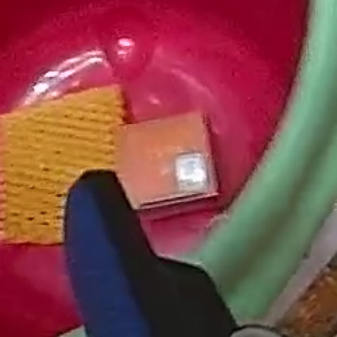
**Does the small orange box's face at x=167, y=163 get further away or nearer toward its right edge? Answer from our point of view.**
nearer

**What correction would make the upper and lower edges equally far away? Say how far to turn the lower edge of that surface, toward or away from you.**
turn it away from me by 16°

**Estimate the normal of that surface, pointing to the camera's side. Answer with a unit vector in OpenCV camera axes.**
x=-0.22, y=-0.26, z=-0.94

